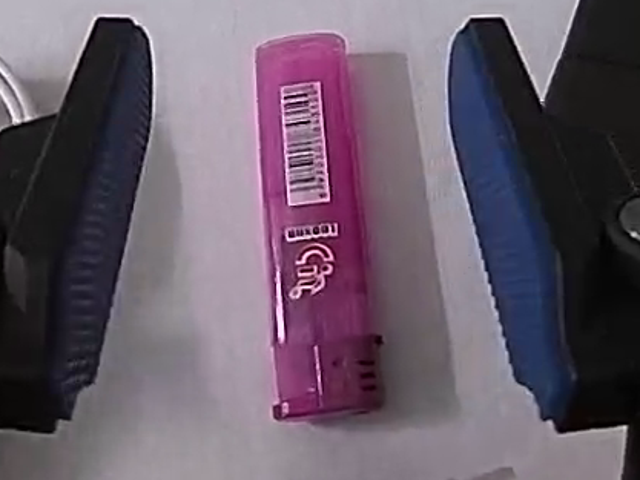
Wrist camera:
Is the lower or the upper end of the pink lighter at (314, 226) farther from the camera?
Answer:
The upper end.
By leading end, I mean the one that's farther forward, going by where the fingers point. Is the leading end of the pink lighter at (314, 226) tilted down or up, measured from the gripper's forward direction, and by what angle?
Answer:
32 deg up.
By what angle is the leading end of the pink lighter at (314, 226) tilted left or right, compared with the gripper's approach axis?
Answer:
6 deg left.
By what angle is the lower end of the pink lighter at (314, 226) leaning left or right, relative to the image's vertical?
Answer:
6 deg right.
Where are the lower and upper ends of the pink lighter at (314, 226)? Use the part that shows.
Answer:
(335, 415) and (294, 35)
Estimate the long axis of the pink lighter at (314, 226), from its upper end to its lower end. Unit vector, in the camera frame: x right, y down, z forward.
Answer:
[0.10, 0.96, -0.28]
